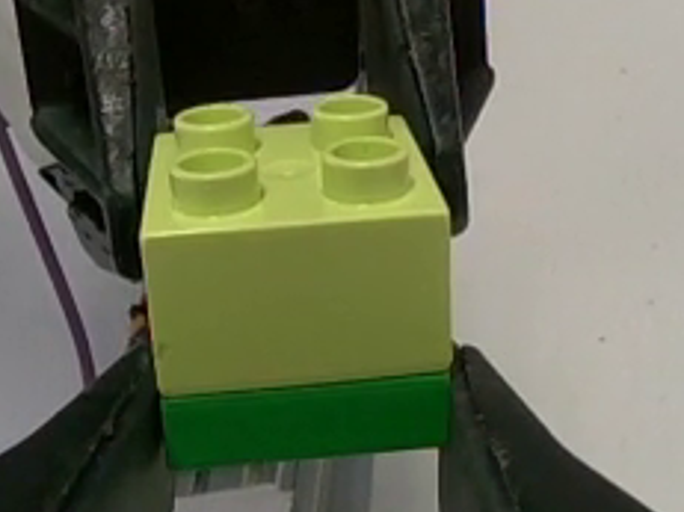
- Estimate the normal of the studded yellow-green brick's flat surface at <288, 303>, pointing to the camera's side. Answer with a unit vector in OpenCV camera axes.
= [0.07, 0.45, -0.89]
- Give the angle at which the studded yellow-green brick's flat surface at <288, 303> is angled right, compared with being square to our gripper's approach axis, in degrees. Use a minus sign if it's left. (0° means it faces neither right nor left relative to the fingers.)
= 6
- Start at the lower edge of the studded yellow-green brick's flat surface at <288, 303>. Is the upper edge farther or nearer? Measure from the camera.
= nearer
